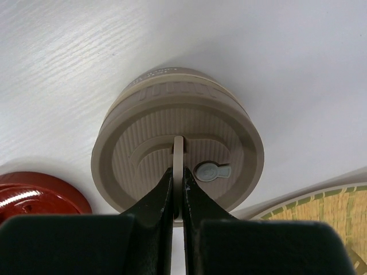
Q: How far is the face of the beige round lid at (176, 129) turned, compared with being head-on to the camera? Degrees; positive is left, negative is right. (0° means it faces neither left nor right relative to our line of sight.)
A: -1
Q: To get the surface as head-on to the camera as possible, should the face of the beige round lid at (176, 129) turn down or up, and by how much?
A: Turn it 29 degrees up.
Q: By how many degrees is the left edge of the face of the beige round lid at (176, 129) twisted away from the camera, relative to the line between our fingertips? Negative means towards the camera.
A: -2
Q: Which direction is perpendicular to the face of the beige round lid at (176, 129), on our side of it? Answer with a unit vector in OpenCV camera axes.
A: (0.04, 0.51, -0.86)
